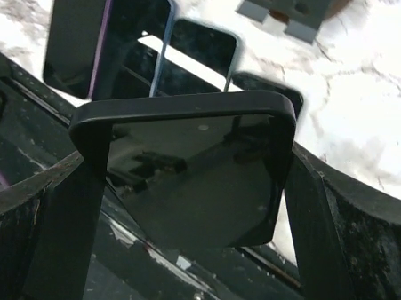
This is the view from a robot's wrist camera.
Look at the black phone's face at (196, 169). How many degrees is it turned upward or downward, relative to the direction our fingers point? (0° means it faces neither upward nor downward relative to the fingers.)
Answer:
1 degree down.
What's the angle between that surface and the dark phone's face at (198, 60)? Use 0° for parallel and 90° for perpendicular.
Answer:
45 degrees.
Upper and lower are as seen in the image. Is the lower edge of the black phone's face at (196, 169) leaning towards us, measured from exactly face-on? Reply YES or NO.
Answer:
NO
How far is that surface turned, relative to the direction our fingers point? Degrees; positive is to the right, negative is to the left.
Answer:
0
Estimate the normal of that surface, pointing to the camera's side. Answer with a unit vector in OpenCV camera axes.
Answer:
[-0.01, 0.86, -0.52]
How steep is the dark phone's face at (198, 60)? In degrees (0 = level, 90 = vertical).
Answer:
1 degree.
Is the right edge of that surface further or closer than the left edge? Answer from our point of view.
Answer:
Closer.
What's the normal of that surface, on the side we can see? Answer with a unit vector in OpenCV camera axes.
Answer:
[-0.34, 0.28, -0.90]
